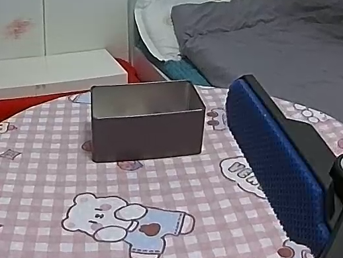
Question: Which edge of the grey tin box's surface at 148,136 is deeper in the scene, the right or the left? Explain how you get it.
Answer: Normal (right, down, forward): [0.20, 0.50, -0.84]
Result: right

